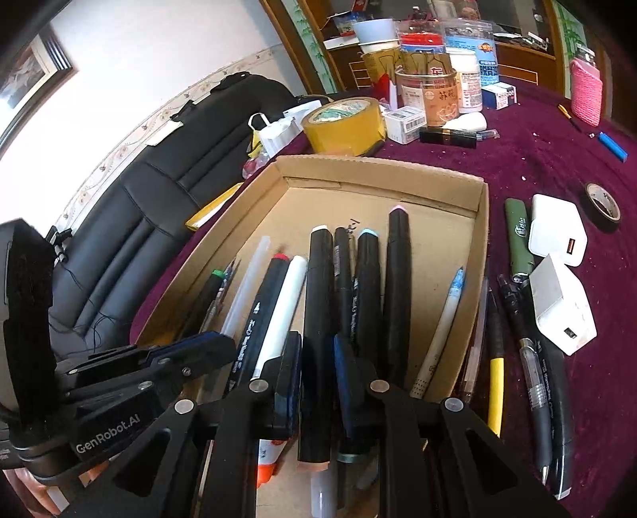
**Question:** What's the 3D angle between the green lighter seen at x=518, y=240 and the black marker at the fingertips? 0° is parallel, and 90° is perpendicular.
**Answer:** 27°.

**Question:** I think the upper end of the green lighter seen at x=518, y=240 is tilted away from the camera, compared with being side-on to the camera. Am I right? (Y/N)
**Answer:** Y

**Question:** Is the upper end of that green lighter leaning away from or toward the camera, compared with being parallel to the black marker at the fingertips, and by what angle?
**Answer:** 8° away.

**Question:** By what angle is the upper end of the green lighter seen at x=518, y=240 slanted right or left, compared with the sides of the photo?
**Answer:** 6° left.

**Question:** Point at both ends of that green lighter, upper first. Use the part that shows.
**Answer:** x=511, y=197 and x=520, y=282

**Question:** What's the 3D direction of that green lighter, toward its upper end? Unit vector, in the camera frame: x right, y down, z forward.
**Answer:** [0.40, -0.80, 0.45]

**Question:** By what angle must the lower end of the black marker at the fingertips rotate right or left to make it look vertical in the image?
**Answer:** Turn it 2° right.

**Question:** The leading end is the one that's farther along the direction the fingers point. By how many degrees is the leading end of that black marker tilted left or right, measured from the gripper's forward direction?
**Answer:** 2° right.

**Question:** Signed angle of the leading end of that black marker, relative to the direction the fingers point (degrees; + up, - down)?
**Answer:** 33

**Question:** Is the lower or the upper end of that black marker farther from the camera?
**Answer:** Upper.

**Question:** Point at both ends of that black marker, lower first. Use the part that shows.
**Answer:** x=314, y=466 and x=320, y=225

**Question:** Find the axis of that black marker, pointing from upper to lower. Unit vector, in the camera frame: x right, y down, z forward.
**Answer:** [-0.02, 0.70, -0.72]

